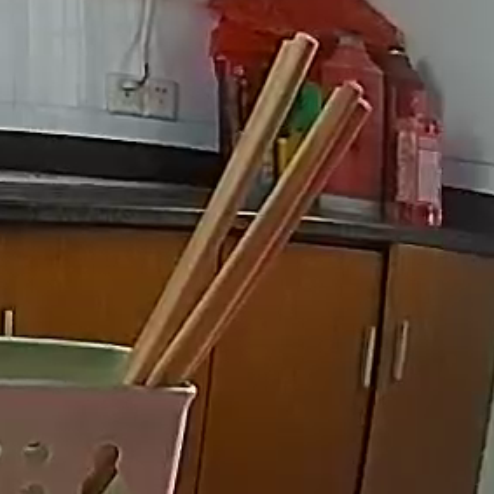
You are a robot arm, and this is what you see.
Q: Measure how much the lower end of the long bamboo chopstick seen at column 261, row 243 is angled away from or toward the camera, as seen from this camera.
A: away by 1°
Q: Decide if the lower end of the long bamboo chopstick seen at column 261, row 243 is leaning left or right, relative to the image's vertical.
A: left
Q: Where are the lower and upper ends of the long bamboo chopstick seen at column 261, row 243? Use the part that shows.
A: column 154, row 397 and column 360, row 88
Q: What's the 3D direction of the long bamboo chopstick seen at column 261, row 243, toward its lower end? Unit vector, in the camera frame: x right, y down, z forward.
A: [-0.58, 0.81, 0.03]
